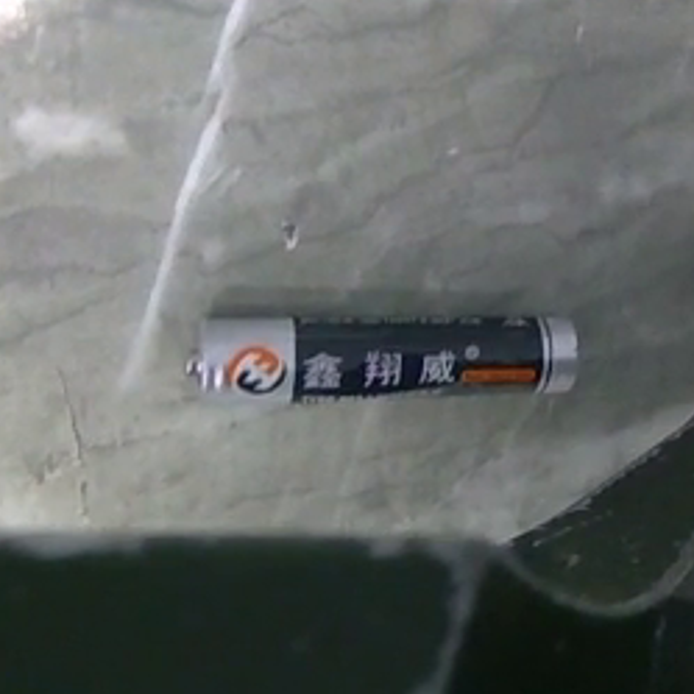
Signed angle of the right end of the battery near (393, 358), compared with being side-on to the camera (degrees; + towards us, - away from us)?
-10
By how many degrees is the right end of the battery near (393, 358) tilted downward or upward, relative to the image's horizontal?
2° up
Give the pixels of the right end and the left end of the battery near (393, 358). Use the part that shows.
(575, 353) and (188, 363)
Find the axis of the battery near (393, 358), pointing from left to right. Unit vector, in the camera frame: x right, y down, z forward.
(0.99, 0.00, 0.13)
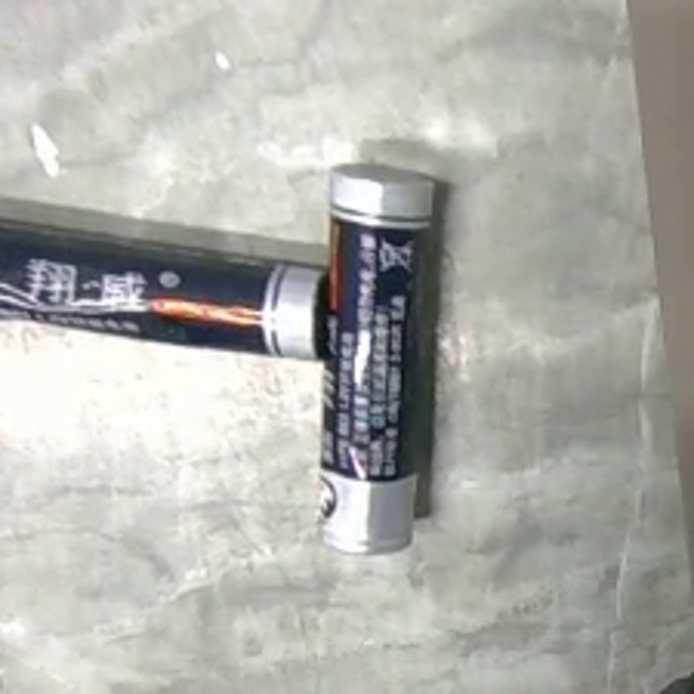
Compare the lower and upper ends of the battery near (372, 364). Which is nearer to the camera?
upper
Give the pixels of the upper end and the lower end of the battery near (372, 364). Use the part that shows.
(382, 167) and (363, 554)
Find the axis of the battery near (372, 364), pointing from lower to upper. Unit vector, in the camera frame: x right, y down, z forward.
(0.07, -0.95, -0.29)
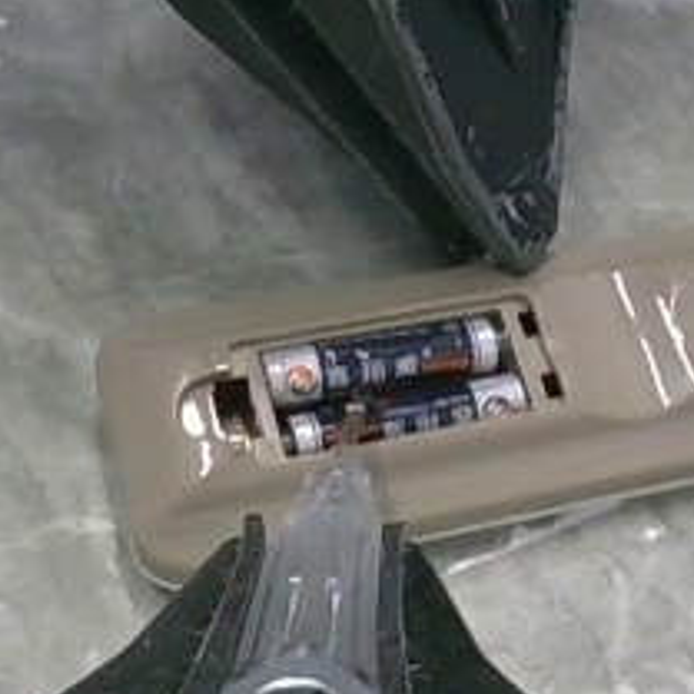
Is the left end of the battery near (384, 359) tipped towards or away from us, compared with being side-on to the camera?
towards
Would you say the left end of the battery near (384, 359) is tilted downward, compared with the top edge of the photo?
yes
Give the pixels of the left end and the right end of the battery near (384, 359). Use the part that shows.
(265, 380) and (503, 339)
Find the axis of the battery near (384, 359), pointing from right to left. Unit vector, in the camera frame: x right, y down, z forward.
(-0.96, 0.16, -0.22)
